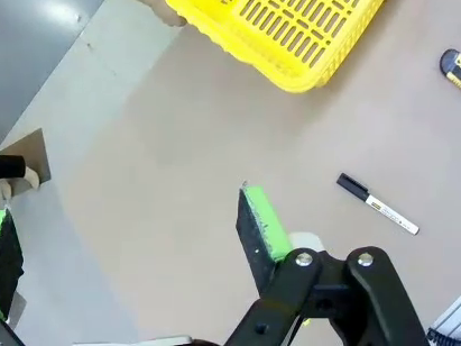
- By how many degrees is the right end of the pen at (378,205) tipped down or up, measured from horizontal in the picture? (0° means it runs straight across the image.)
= Down by 36°.
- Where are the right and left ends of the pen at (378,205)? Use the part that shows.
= (417,233) and (338,177)
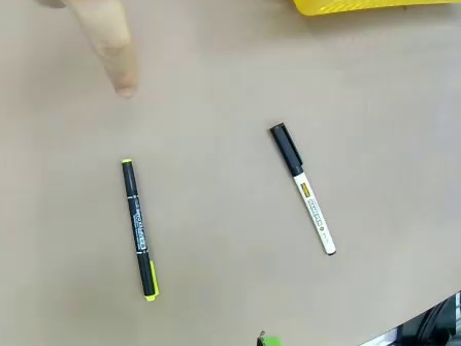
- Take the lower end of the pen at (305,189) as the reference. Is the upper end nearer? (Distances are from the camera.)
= Yep.
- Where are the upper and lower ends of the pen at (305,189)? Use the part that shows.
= (275,125) and (331,254)
